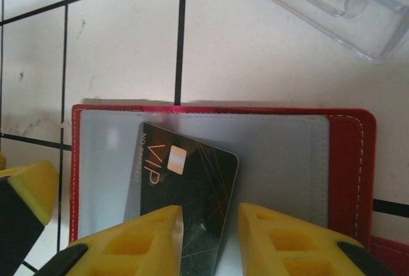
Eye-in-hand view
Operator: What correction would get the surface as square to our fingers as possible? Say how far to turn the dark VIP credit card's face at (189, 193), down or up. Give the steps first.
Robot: Normal (right, down, forward): (-0.49, 0.06, -0.87)
Fingers: (0.00, -0.49, 0.87)
Result: Turn it down by 26 degrees.
